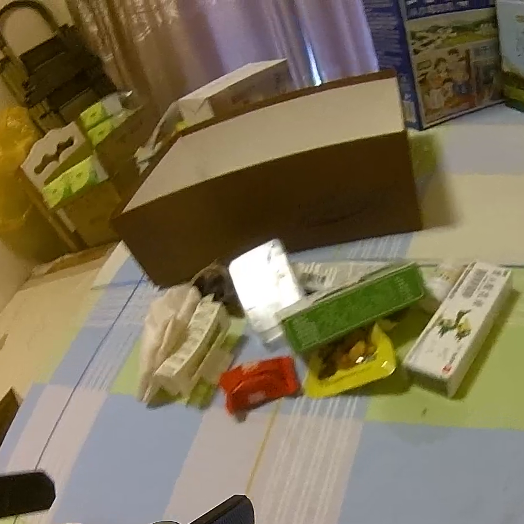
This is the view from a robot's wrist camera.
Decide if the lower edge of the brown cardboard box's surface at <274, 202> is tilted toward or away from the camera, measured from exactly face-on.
away

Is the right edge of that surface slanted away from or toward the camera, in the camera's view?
toward

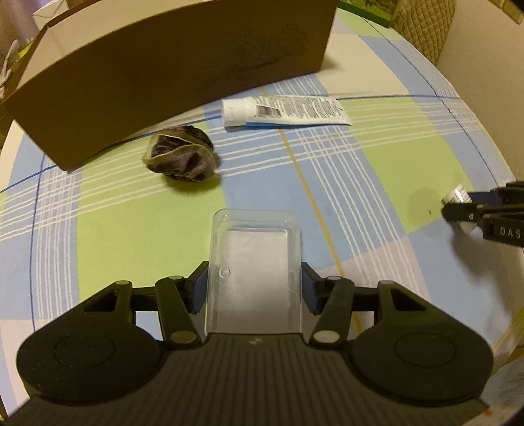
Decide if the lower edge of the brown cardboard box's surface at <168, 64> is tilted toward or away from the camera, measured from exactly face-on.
away

